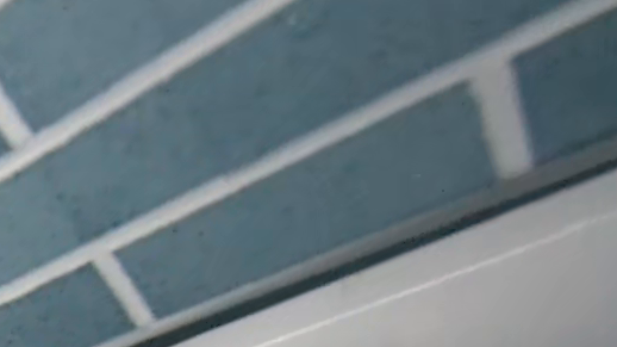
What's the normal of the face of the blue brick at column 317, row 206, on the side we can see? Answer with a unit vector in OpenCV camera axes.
[0.09, 0.65, -0.76]
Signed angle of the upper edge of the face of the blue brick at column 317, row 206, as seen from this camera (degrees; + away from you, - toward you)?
-42
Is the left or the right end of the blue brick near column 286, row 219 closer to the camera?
The right end.
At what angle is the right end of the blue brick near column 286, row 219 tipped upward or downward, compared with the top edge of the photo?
25° upward.
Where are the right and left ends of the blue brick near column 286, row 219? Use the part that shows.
column 486, row 127 and column 128, row 292
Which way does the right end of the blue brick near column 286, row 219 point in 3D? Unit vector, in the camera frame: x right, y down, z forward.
[0.92, -0.34, -0.18]
